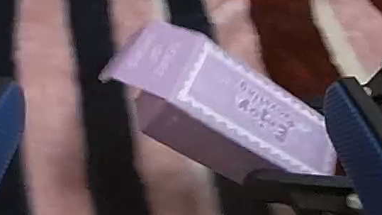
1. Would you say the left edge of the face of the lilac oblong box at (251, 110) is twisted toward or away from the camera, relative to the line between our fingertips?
toward the camera
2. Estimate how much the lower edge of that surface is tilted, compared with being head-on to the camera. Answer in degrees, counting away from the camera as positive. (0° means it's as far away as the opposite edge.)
-21
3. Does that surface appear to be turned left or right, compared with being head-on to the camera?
right
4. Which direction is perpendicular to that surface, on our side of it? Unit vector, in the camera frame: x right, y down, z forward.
(0.43, -0.30, -0.85)
